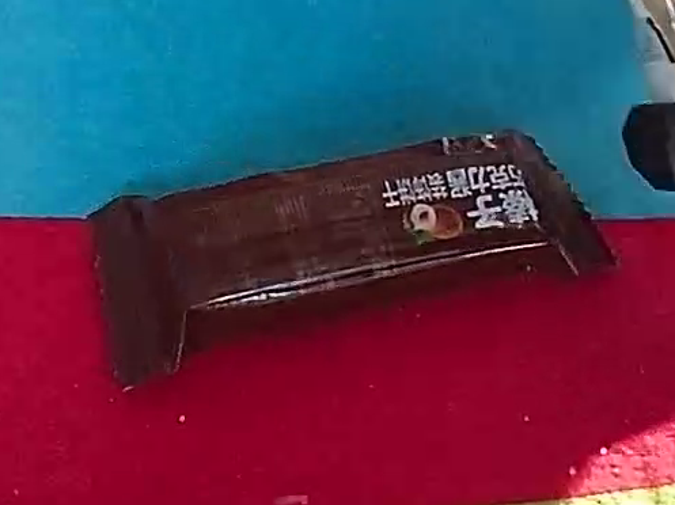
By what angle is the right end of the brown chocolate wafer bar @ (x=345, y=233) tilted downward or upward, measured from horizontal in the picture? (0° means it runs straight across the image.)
13° up.
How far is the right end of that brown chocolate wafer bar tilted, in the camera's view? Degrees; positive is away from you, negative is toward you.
11
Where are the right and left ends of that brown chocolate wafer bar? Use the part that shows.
(x=599, y=182) and (x=94, y=296)
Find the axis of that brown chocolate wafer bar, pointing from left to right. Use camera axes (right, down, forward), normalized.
[0.96, -0.22, 0.16]
